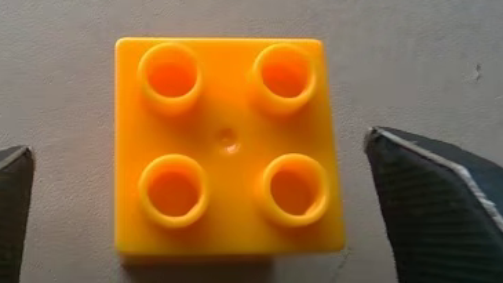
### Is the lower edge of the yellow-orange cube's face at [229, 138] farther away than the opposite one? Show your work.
Normal (right, down, forward): [0.23, -0.26, -0.94]
Result: no

